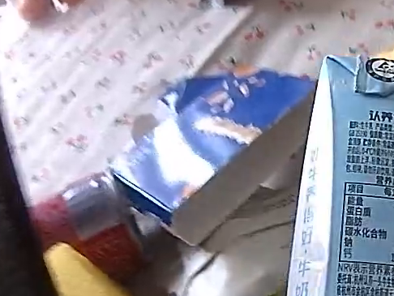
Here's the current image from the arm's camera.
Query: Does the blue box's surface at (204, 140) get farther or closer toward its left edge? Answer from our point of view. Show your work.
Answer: Normal (right, down, forward): [-0.41, -0.74, -0.54]
Result: Farther.
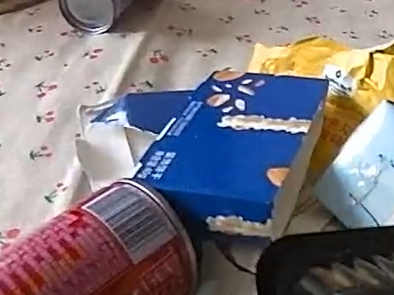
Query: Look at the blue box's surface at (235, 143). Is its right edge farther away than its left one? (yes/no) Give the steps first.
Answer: Normal (right, down, forward): [-0.14, -0.82, -0.55]
Result: No.
